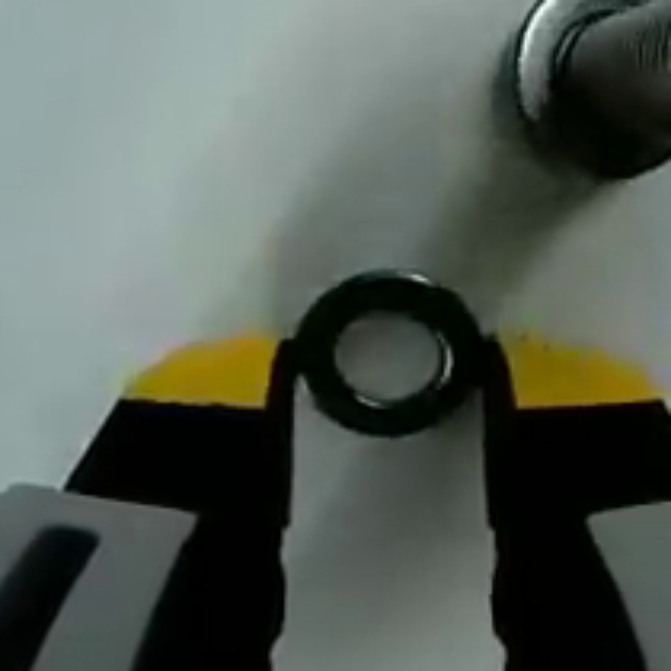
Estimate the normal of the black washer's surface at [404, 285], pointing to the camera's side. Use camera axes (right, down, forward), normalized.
x=-0.06, y=0.33, z=-0.94
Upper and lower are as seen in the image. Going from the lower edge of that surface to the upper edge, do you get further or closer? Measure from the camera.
closer
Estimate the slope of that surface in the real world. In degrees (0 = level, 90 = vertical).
2 deg
